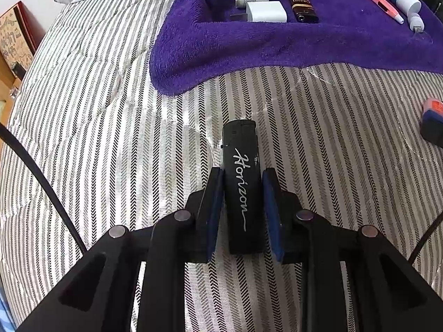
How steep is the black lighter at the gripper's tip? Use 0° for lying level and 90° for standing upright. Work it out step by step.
Ends: lower (248, 254); upper (238, 119)
Axis, upper to lower (right, down, forward): (0.04, 0.97, -0.22)
Up: (-0.06, -0.26, -0.96)
Result: 2°
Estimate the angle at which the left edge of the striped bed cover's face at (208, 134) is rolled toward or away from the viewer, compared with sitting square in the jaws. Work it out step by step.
Normal (right, down, forward): (-0.06, -0.26, -0.96)
Line between the fingertips: (1.00, 0.01, -0.08)
Result: 1° toward
